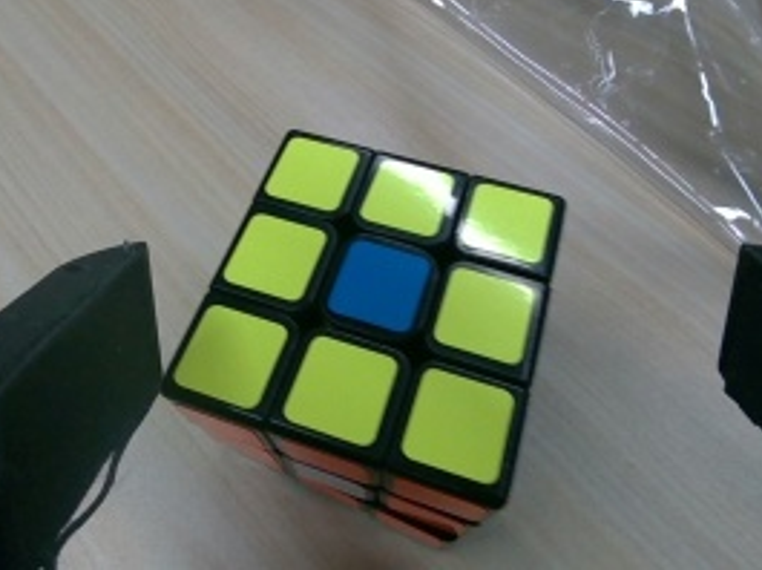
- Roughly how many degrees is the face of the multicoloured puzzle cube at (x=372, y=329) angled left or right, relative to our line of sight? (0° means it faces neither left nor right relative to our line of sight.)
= left by 3°
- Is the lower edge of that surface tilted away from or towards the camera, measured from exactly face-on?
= towards
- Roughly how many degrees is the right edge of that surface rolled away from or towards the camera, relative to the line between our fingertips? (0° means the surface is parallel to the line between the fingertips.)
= towards by 2°
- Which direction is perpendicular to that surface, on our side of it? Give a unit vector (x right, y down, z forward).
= x=-0.03, y=-0.41, z=-0.91
